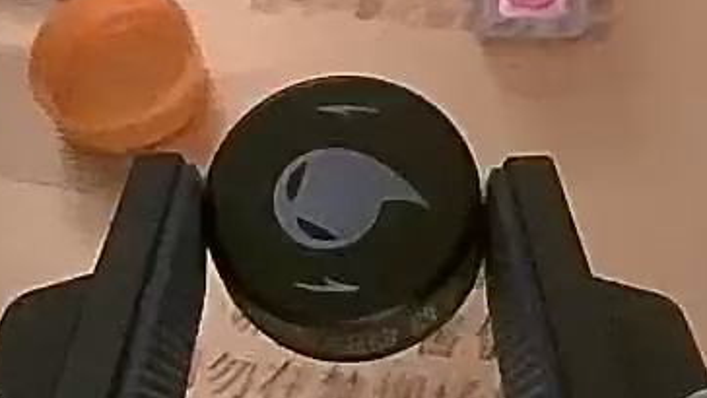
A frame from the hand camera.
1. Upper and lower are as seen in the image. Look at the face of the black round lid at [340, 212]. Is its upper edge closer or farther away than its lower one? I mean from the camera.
Farther away.
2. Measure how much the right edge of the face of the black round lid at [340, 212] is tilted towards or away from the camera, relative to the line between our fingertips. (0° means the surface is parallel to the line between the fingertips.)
Towards by 3°.
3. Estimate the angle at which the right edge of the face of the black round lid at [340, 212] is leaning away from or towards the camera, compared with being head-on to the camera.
Towards by 4°.
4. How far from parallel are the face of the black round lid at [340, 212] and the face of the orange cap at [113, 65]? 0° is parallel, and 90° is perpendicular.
11°.
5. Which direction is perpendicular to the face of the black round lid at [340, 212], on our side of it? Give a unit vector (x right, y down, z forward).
[-0.06, -0.40, -0.91]
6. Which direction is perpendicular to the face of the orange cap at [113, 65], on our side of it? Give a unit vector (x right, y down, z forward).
[-0.18, -0.26, -0.95]
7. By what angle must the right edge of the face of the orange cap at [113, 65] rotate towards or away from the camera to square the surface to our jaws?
Turn it away from the camera by 11°.
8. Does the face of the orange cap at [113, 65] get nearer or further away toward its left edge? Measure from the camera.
Further away.
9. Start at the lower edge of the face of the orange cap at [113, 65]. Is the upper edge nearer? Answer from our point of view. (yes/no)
No.
